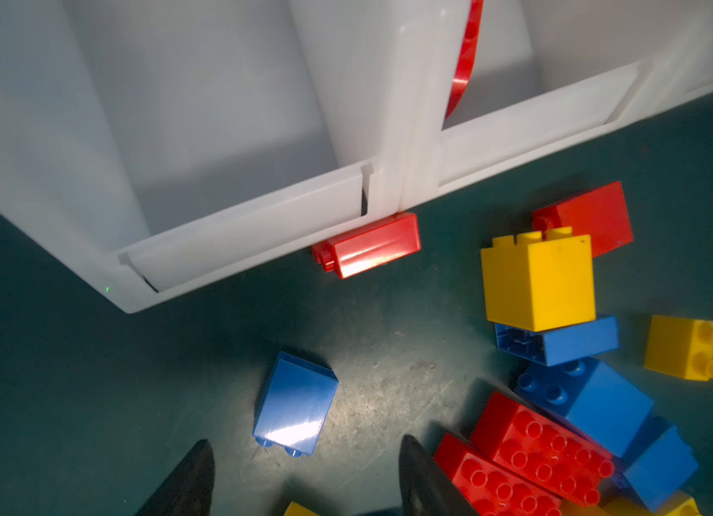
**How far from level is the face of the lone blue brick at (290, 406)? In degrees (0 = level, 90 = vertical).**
2°.

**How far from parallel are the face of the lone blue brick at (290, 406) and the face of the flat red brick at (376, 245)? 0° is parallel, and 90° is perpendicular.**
17°.

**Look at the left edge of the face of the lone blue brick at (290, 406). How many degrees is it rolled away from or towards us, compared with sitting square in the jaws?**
Towards by 5°.

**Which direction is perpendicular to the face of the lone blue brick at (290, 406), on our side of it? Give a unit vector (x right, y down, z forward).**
x=0.27, y=-0.02, z=-0.96

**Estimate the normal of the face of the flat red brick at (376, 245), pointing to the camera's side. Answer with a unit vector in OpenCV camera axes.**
x=0.32, y=0.27, z=-0.91

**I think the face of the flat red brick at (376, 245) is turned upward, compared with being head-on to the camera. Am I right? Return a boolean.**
False

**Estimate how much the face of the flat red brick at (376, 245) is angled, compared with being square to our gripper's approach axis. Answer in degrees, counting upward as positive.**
8

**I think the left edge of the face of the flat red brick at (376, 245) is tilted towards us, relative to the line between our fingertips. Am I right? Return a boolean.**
True

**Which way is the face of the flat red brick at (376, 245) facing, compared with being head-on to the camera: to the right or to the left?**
Right.

